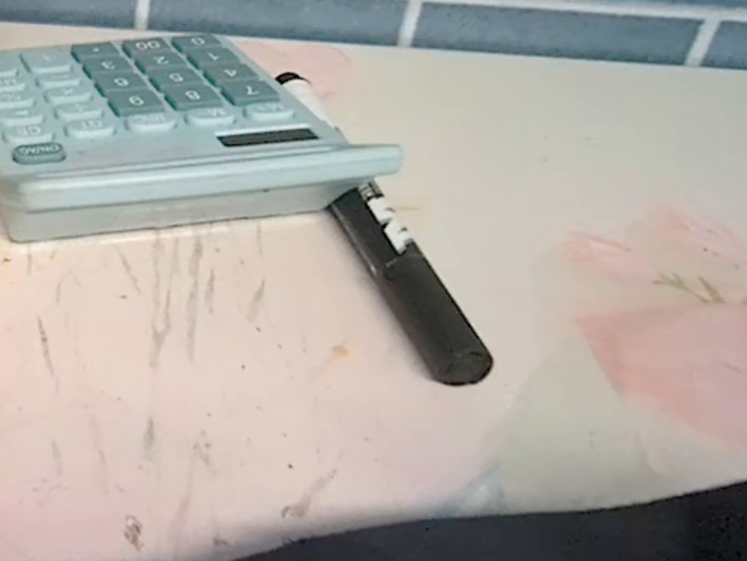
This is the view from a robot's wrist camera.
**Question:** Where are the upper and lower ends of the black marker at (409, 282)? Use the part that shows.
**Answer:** (349, 188) and (473, 383)

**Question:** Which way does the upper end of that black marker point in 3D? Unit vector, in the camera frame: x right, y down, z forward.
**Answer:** [-0.39, -0.68, 0.62]

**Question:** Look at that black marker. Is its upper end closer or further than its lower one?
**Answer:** further

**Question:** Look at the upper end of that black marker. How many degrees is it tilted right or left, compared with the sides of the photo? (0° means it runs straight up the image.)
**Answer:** 32 deg left

